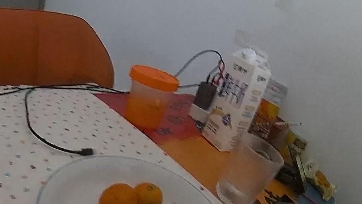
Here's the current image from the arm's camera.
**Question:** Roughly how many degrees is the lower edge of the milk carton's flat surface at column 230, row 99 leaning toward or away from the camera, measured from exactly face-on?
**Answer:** toward the camera by 7°

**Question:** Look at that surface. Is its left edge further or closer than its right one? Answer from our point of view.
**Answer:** further

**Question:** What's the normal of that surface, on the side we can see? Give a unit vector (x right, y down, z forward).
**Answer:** (-0.72, -0.09, -0.68)

